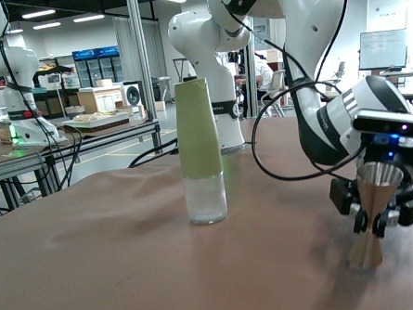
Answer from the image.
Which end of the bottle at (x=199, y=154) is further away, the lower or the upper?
Lower

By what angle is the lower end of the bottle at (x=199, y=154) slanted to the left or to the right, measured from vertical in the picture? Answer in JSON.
{"direction": "right", "degrees": 6}

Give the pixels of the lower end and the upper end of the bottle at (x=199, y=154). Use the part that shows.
(x=207, y=224) and (x=192, y=79)

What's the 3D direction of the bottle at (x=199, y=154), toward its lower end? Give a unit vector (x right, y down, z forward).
[0.09, 0.98, 0.17]

